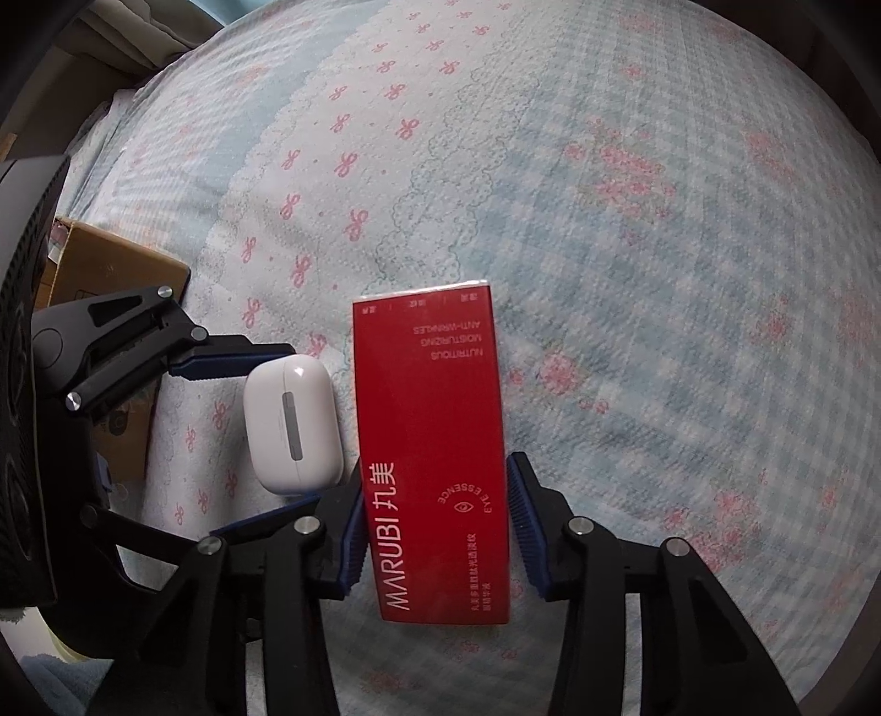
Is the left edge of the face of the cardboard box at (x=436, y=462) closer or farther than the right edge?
farther
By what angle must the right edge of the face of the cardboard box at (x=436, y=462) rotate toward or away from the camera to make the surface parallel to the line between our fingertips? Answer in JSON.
{"turn": "away", "degrees": 10}
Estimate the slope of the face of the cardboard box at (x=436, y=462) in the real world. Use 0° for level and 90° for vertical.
4°
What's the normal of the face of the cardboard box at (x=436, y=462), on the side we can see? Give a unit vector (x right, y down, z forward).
x=-0.17, y=-0.14, z=-0.97
